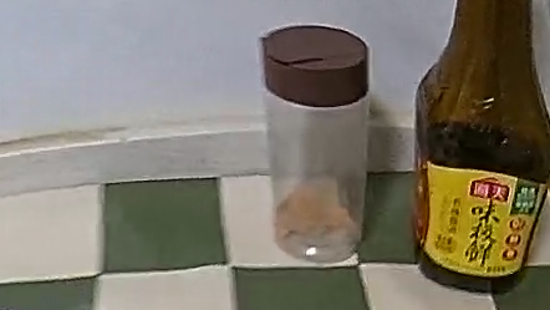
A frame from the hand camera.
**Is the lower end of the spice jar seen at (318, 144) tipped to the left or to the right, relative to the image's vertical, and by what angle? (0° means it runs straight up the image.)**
1 deg to the right

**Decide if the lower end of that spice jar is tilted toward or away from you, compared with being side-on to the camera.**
Away from me

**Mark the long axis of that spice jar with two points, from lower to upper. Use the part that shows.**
(317, 264) and (313, 24)

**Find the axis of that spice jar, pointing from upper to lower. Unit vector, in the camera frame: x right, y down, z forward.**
(0.02, 0.83, 0.55)

